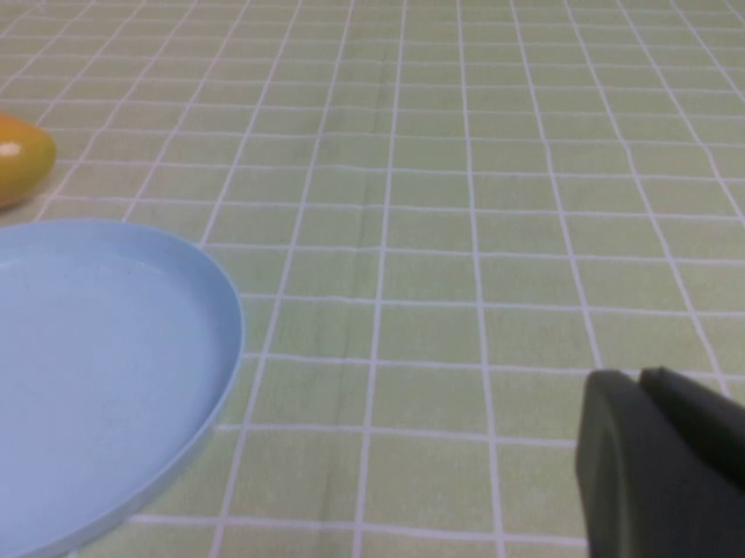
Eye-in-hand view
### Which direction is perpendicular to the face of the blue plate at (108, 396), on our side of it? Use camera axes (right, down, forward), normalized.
x=-0.01, y=-0.76, z=-0.64

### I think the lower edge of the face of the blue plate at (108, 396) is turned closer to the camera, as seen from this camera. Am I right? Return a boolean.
true

